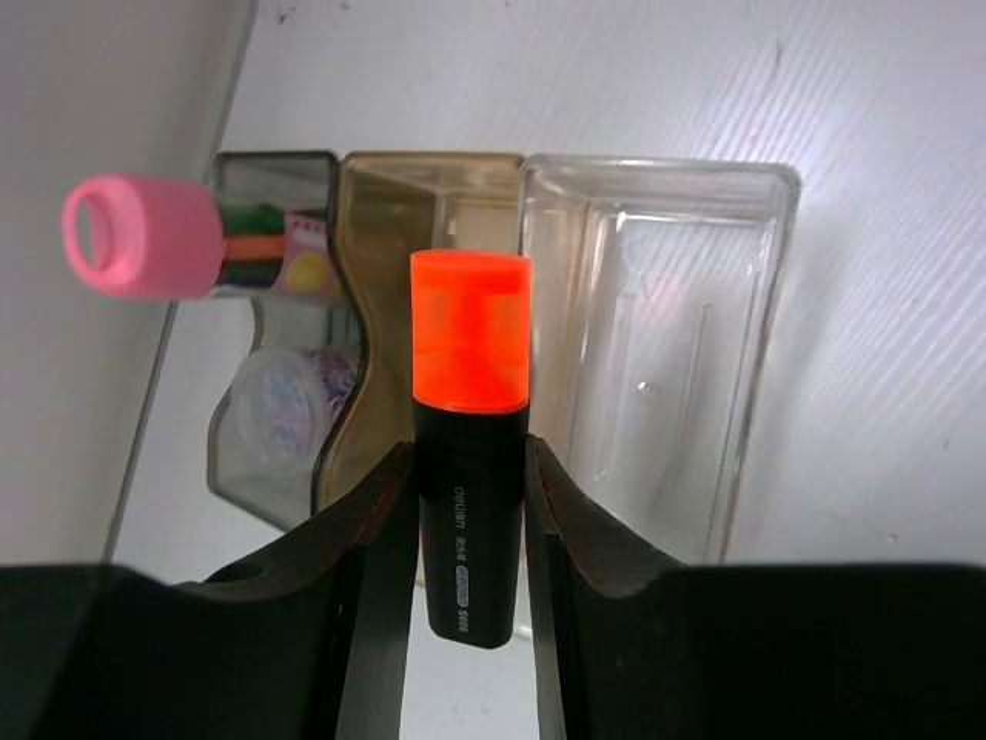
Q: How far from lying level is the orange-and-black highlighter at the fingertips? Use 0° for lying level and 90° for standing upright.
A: 12°
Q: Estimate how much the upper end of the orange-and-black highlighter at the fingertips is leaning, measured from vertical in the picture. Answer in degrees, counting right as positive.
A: 0
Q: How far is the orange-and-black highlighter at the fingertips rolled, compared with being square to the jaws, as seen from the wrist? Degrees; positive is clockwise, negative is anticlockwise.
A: 2
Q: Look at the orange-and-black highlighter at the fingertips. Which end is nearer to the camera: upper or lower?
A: the upper end
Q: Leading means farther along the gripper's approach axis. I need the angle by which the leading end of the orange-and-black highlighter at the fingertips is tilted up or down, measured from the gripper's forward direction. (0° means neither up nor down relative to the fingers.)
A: up by 61°
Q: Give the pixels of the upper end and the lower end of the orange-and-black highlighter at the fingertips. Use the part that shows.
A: (x=472, y=250) and (x=474, y=648)
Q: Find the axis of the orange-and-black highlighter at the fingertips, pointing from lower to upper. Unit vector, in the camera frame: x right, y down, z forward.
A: [0.01, -0.93, -0.36]
